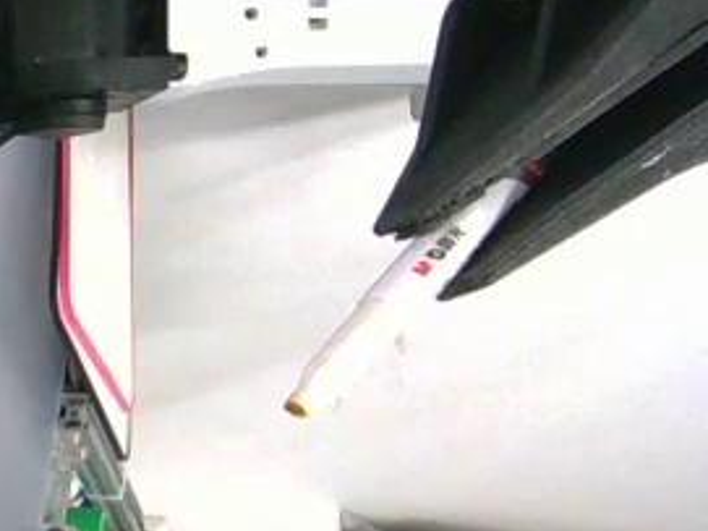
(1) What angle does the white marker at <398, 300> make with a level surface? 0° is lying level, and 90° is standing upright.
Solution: 30°
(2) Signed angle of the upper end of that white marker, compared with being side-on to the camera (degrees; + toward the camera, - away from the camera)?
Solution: -33
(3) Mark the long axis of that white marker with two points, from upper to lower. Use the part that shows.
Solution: <514, 175> and <293, 414>
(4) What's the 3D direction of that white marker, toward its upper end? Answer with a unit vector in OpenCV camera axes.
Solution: [0.52, -0.66, 0.54]
